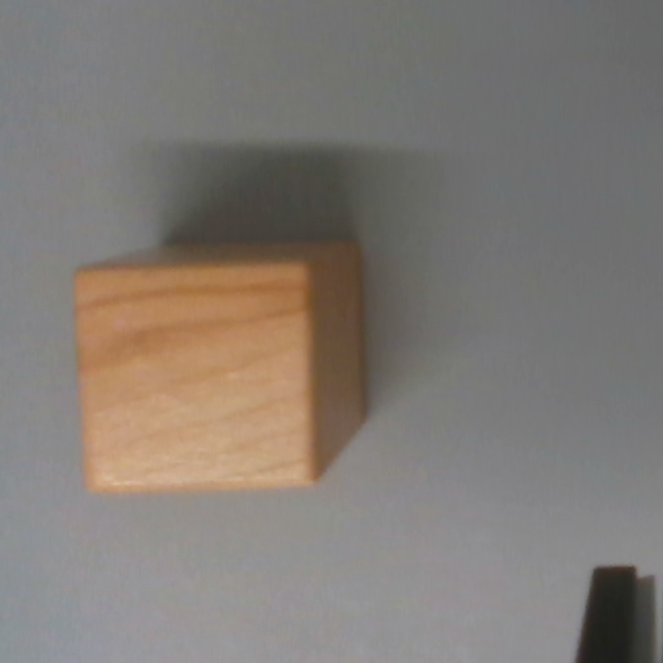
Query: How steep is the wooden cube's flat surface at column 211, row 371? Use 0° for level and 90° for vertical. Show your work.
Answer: Normal (right, down, forward): [-0.24, 0.14, -0.96]
Up: [-0.22, 0.16, -0.96]
Result: 2 degrees
